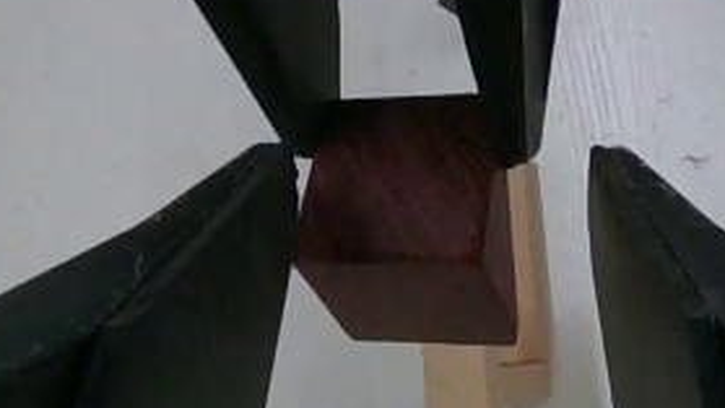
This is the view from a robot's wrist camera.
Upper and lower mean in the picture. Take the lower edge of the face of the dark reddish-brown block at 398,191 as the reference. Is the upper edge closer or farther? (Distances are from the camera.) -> Farther
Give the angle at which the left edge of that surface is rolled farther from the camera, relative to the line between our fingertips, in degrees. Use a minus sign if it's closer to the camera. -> 11
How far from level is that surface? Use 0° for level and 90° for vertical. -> 25°
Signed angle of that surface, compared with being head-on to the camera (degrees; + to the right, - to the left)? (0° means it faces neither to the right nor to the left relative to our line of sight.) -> -18
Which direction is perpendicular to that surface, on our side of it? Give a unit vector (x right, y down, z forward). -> (-0.29, -0.50, -0.82)
